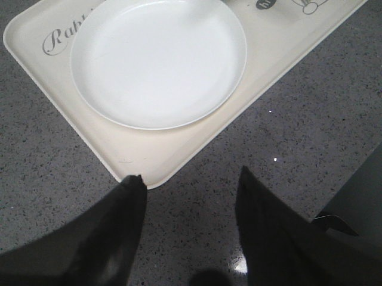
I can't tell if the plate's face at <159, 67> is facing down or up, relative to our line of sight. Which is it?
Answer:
Up
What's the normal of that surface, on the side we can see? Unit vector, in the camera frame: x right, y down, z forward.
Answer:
x=-0.05, y=-0.34, z=-0.94
